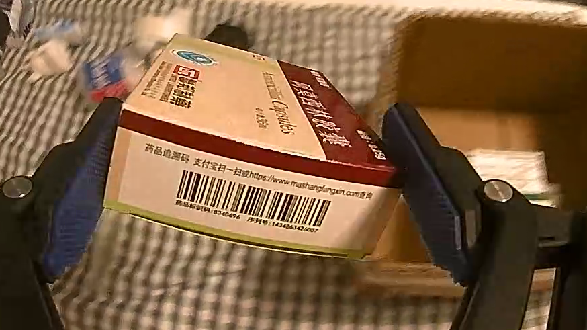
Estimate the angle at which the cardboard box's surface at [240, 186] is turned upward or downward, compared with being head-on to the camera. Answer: 30° downward
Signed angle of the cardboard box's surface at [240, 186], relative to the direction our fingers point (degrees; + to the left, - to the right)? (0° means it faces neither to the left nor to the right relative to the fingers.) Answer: -4
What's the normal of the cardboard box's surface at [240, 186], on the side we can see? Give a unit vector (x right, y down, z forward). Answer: (0.15, 0.45, -0.88)
